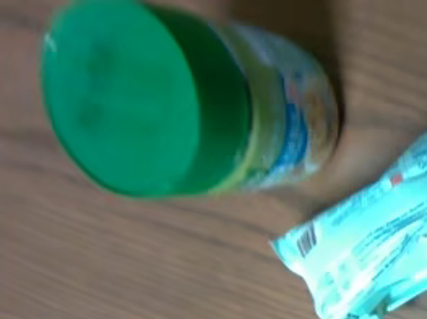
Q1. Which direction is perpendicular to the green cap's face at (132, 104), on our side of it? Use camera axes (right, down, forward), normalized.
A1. x=-0.67, y=0.05, z=-0.74

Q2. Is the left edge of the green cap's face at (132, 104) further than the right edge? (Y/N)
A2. Y

